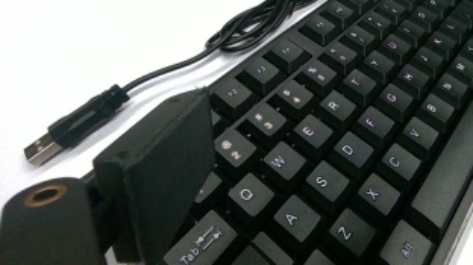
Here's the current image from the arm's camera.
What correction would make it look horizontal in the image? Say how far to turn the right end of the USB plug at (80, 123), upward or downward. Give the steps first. Ends: right (124, 92); left (28, 160)
Result: turn it down by 36°
